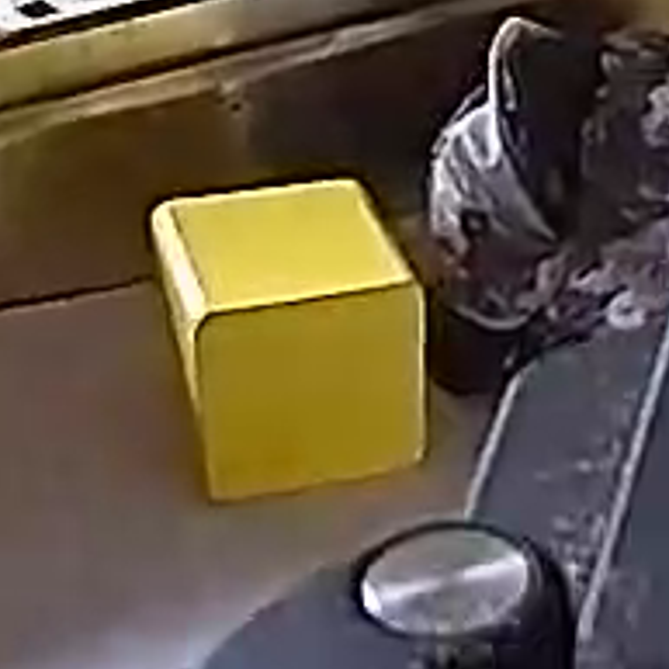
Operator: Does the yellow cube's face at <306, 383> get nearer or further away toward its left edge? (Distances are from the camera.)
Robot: Nearer.
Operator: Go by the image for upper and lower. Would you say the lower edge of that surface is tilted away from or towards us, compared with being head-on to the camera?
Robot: Away.
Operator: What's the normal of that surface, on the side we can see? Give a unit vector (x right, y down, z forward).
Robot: x=0.21, y=0.56, z=-0.80
